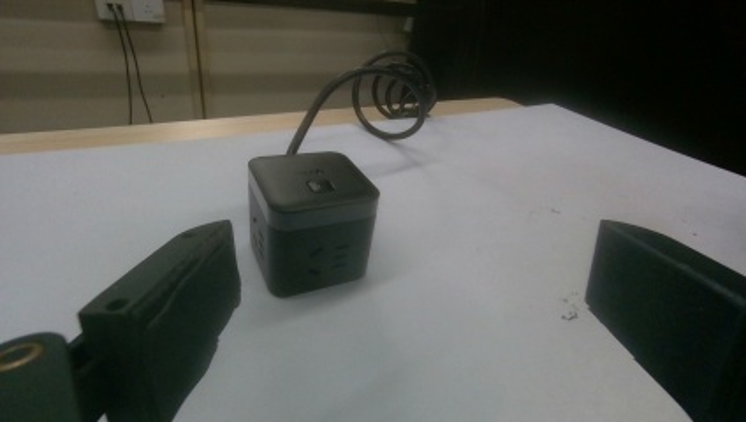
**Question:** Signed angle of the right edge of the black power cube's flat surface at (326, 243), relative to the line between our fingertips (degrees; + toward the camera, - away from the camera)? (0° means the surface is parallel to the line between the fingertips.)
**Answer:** -26

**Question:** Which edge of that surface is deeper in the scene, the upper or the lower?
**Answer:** the lower edge

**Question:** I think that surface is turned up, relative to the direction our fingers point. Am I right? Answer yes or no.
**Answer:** no

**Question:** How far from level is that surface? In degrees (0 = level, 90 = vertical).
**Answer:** 89°

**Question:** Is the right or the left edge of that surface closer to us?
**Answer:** the left edge

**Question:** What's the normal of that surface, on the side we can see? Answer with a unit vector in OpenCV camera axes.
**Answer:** [0.44, 0.53, -0.72]

